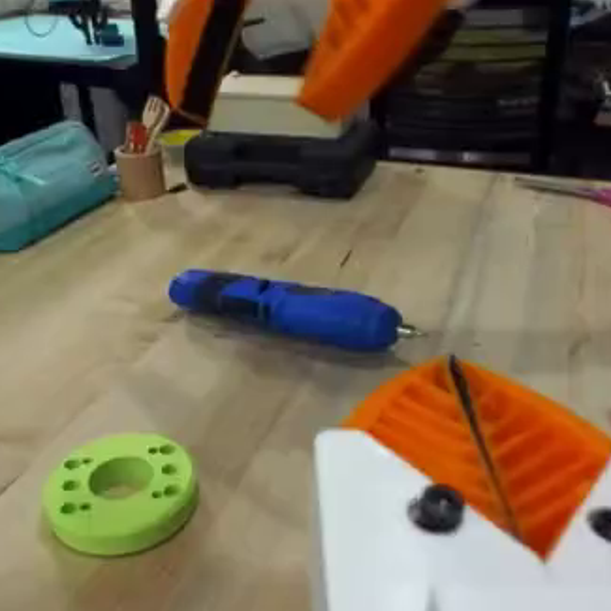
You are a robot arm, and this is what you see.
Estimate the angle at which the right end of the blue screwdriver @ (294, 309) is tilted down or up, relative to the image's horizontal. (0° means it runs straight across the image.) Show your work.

Ends: right (419, 338); left (170, 281)
Result: 13 degrees down.

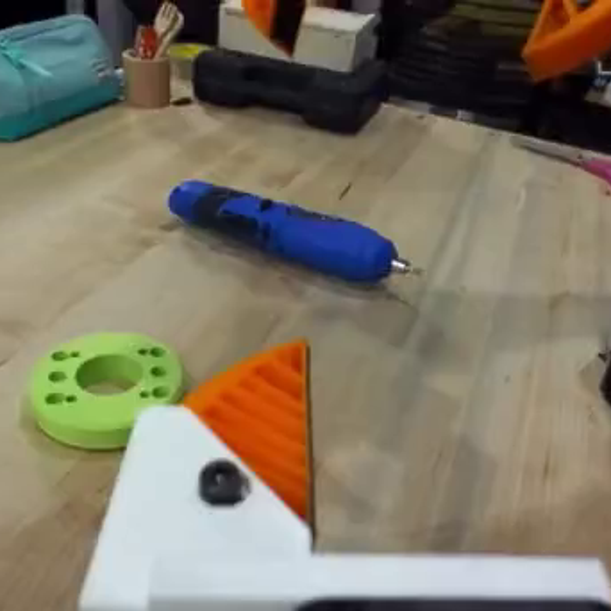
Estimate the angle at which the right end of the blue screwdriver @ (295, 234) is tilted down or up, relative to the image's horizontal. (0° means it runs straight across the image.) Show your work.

Ends: right (417, 273); left (170, 194)
Result: 18 degrees down.

